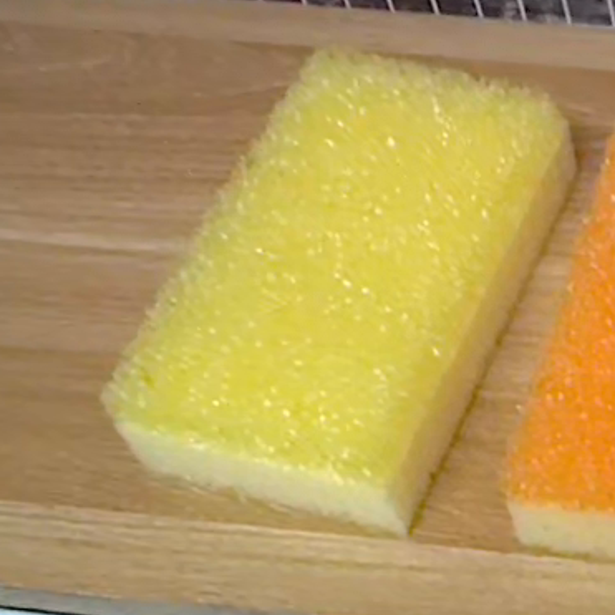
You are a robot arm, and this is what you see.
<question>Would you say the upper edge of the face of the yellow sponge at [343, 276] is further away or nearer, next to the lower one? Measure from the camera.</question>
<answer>further away</answer>
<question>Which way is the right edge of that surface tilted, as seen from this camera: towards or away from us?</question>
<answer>towards</answer>
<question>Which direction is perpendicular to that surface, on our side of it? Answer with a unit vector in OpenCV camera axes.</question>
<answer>[-0.34, -0.71, -0.62]</answer>
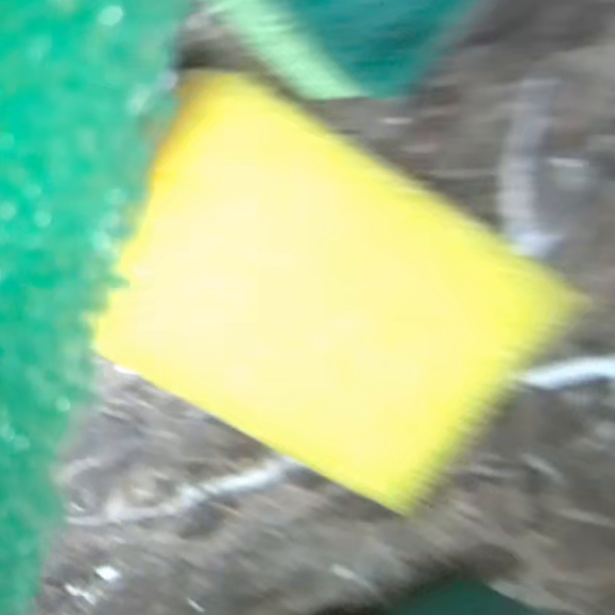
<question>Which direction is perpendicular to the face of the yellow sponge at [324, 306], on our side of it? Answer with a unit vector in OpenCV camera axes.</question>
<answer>[0.68, 0.29, -0.68]</answer>
